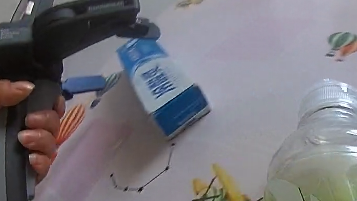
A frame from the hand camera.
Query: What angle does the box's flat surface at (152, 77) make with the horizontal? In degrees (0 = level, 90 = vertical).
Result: 6 deg
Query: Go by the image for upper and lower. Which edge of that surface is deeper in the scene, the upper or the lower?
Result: the upper edge
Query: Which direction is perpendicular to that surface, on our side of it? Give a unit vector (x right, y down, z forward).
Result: [-0.34, -0.76, -0.56]
